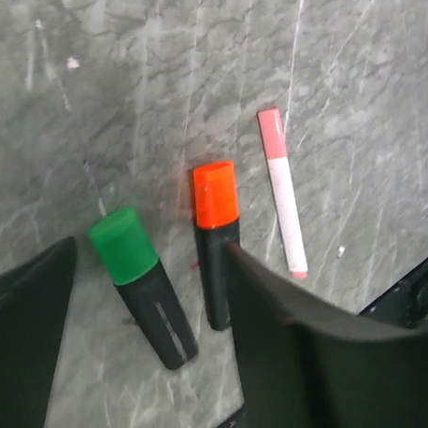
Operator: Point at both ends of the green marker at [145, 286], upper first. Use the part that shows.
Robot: [107, 214] and [185, 364]
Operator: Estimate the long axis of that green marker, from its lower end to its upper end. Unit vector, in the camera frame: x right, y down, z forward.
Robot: (-0.31, -0.83, -0.47)
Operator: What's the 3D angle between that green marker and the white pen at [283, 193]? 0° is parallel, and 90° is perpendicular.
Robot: 5 degrees
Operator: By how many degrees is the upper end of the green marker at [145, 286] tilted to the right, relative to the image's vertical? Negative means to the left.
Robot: -28
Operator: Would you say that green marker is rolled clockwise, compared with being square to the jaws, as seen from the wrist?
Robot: no
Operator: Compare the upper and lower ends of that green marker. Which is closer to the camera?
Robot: the upper end
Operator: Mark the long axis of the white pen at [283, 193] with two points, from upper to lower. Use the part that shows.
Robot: [267, 108] and [299, 279]
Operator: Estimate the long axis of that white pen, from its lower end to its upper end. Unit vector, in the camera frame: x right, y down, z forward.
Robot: (-0.23, -0.87, -0.44)
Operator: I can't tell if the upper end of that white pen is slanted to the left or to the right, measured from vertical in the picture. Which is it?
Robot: to the left
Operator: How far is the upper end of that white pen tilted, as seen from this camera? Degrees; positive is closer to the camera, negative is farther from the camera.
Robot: 27
